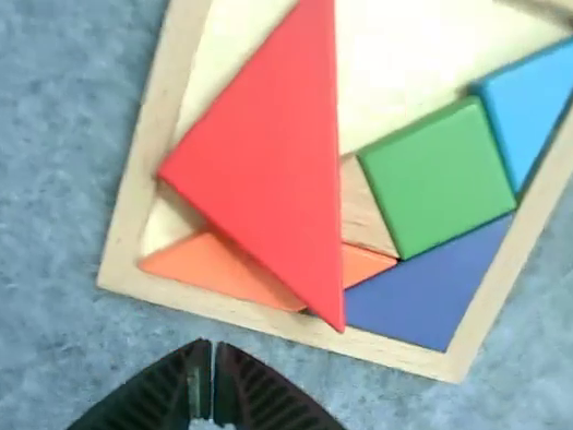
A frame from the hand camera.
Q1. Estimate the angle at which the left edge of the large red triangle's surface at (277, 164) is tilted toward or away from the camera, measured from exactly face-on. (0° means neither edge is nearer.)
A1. toward the camera by 4 degrees

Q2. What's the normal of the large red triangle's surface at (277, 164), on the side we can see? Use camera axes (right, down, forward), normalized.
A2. [0.09, 0.12, -0.99]

